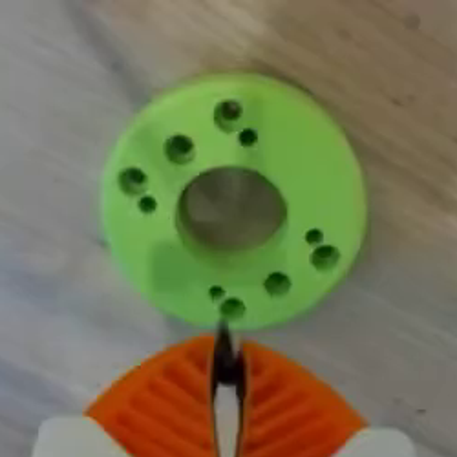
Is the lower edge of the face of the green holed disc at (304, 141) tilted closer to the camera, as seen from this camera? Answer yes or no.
No

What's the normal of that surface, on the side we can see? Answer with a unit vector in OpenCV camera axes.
[-0.05, 0.40, -0.91]

